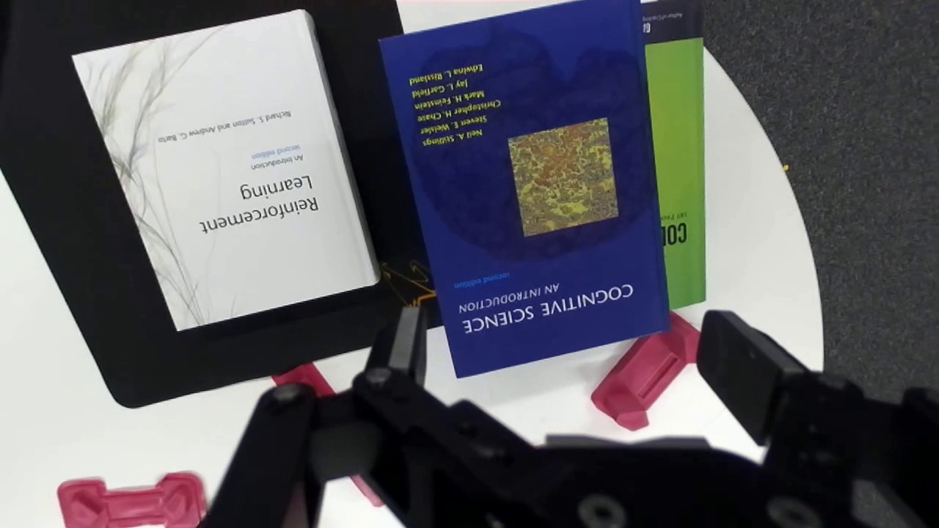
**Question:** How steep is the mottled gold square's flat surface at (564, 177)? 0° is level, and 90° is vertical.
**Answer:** 1 degree

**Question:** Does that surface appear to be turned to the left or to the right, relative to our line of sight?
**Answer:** right

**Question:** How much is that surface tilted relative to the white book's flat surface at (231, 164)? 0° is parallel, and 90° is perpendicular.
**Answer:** 1 degree

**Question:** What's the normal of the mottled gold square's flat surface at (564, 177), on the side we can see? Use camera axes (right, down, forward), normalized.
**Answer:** x=0.12, y=0.25, z=-0.96

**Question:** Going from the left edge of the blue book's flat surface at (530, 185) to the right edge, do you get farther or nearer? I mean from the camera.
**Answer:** farther

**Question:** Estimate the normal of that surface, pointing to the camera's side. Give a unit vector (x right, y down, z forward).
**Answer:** x=0.12, y=0.25, z=-0.96

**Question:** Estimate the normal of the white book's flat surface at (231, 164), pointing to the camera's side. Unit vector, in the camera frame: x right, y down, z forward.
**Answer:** x=0.14, y=0.24, z=-0.96

